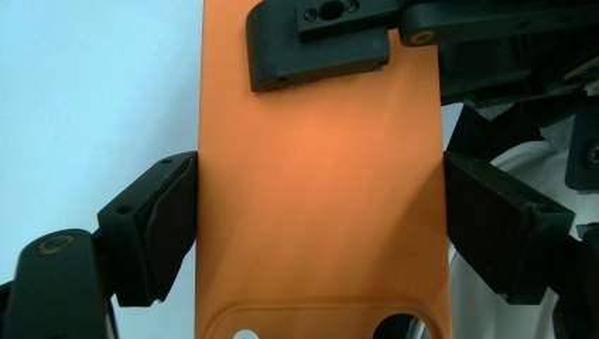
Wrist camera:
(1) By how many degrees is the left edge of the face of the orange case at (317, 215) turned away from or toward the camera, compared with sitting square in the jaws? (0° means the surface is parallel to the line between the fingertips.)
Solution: 0 degrees
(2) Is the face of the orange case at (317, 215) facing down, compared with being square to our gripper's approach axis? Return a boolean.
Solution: false
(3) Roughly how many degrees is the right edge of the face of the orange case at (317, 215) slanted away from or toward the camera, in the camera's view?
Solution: 3 degrees away from the camera
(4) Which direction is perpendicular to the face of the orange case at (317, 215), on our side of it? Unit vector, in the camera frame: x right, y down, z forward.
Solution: [0.00, -0.02, -1.00]
